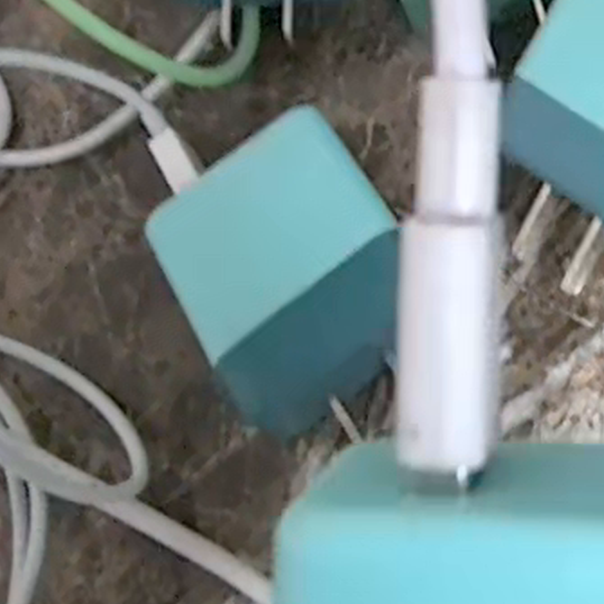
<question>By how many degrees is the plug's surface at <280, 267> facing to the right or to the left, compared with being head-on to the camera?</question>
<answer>20 degrees left.</answer>
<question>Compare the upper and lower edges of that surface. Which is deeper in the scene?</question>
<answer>Upper.</answer>
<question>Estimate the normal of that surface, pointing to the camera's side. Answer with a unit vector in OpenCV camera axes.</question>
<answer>[-0.32, -0.23, -0.92]</answer>
